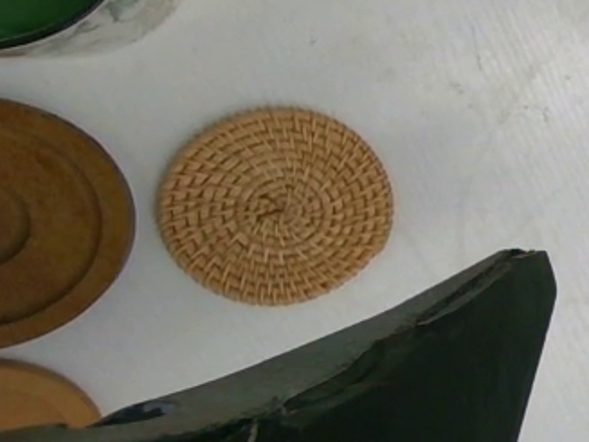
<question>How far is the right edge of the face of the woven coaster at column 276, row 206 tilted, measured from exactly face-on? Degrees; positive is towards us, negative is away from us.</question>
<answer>4</answer>
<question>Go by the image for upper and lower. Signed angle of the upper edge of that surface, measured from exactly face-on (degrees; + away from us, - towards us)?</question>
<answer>-8</answer>
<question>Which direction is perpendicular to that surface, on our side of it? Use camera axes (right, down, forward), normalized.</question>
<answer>(-0.05, 0.15, -0.99)</answer>
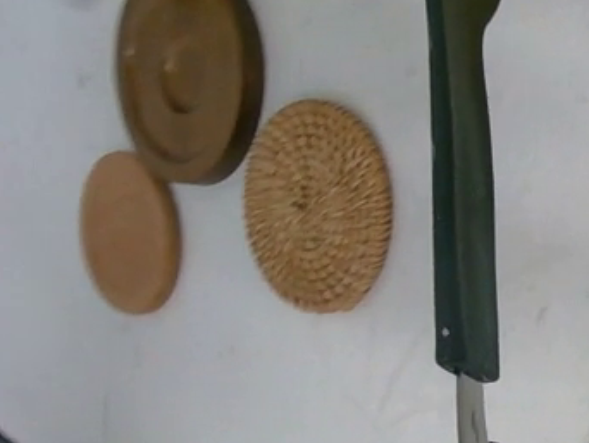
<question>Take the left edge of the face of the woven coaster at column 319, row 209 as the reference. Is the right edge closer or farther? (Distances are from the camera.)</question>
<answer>Closer</answer>
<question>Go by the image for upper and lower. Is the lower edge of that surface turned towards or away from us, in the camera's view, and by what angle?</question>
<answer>Towards by 5 degrees</answer>
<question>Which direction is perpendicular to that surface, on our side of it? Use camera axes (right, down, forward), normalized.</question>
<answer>(-0.82, -0.04, -0.57)</answer>
